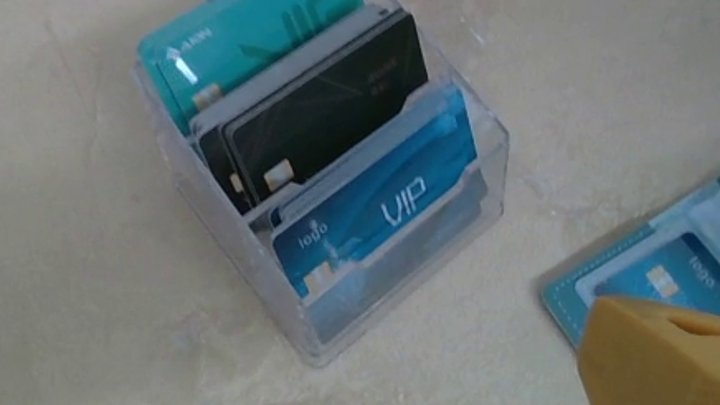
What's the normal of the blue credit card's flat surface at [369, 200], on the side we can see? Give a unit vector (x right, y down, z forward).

[0.59, 0.34, -0.74]

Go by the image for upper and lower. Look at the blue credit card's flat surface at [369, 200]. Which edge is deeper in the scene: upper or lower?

Lower

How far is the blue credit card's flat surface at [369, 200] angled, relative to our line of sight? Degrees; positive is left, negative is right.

-39

